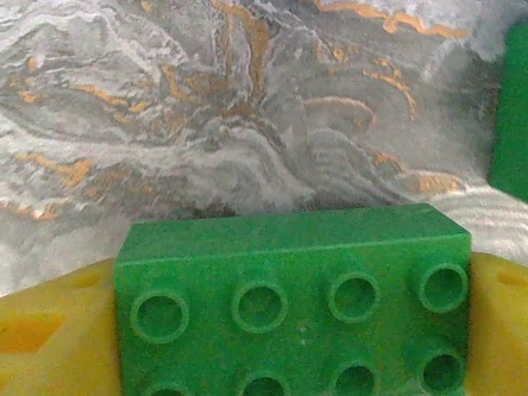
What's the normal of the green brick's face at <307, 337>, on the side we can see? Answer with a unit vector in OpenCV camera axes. x=0.06, y=0.20, z=-0.98
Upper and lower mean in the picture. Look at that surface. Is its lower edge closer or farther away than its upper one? farther away
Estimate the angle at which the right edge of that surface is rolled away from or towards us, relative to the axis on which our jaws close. 7° away from us
